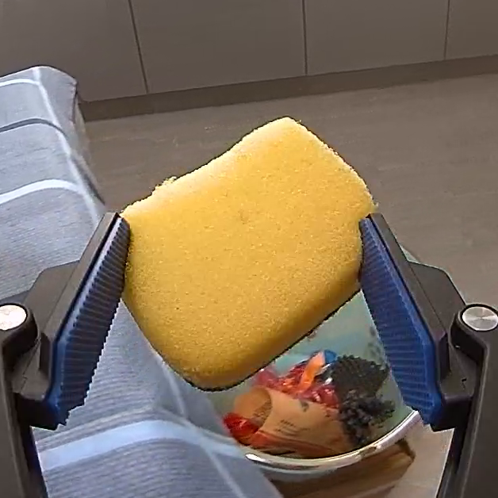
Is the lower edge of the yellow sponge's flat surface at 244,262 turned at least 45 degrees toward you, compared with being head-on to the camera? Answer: No
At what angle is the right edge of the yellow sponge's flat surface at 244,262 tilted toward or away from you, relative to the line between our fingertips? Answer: 3 degrees toward me
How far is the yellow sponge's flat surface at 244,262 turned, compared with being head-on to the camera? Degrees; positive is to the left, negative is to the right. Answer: 2
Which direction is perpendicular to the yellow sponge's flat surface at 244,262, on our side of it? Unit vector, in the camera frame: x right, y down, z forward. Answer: [-0.03, -0.40, -0.92]
